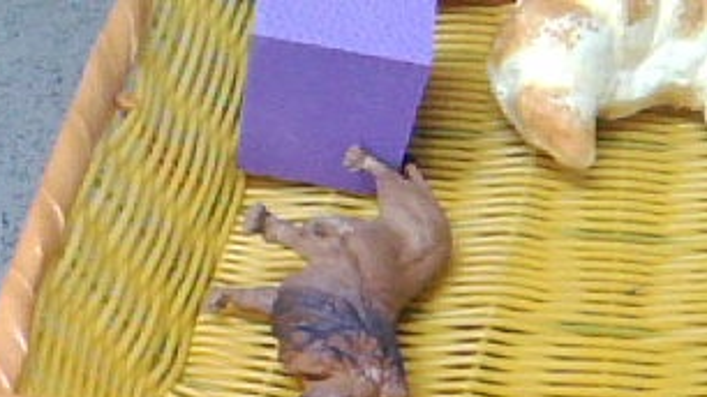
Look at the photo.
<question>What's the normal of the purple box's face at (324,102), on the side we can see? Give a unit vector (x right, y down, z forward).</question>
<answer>[-0.07, 0.66, -0.74]</answer>
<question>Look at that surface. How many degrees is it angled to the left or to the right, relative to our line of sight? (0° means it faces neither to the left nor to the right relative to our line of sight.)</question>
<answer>Left by 6°</answer>
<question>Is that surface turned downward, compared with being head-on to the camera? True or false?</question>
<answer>True</answer>
